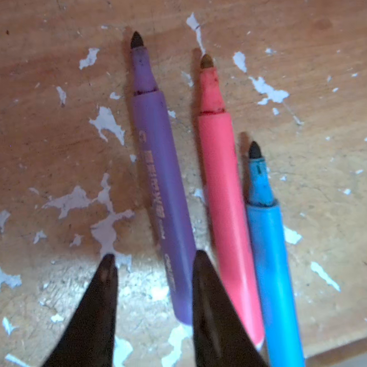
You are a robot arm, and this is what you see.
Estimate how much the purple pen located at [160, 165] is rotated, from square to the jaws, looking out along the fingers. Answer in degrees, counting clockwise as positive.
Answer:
-14
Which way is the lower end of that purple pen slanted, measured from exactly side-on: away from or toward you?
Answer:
away
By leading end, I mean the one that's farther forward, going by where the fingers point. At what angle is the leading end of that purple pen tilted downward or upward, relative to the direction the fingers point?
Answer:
61° up
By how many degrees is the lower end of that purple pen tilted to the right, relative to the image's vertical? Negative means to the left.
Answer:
12
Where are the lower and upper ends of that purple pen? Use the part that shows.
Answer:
[193, 324] and [133, 32]
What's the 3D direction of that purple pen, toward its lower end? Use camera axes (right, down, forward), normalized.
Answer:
x=0.20, y=0.95, z=0.23
